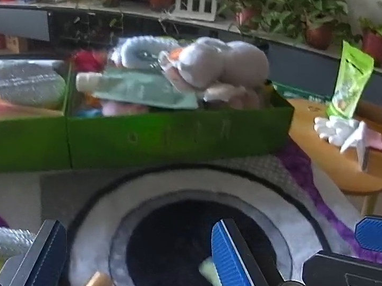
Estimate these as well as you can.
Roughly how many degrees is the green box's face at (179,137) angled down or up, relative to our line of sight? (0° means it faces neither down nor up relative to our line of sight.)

33° down

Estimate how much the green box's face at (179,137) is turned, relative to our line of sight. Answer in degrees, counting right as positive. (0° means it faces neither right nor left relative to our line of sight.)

16

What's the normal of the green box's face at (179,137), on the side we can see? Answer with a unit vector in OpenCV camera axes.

[0.26, 0.55, -0.79]

